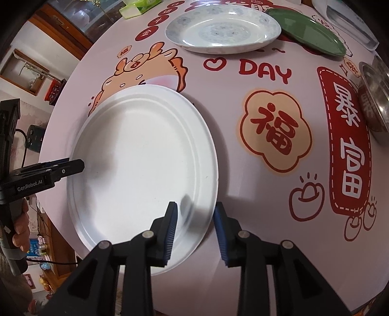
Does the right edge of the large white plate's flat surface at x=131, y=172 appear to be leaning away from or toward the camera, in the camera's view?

Toward

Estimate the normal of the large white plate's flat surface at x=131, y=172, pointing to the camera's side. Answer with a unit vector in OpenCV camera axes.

[-0.22, -0.19, -0.96]

